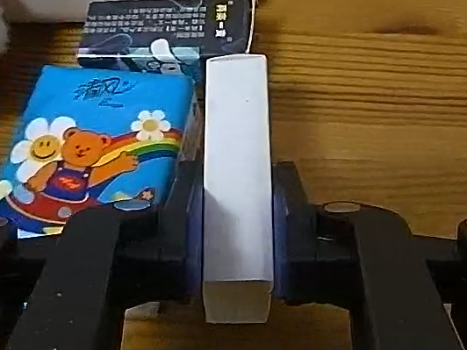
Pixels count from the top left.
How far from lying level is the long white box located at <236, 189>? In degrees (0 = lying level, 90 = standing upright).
4°

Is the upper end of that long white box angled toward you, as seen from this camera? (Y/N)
N

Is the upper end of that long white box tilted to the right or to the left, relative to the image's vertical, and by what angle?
0°

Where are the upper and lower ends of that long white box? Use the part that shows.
<237, 53> and <235, 324>

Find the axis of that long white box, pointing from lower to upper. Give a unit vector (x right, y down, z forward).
(0.01, -0.91, 0.42)

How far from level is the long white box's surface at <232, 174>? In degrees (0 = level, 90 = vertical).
3°

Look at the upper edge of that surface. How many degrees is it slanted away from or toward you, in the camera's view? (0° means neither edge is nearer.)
away from me by 26°

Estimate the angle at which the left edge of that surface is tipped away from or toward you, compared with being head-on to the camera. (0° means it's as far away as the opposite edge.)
away from me by 3°

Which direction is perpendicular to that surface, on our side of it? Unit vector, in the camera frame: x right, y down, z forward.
(-0.05, -0.44, -0.90)

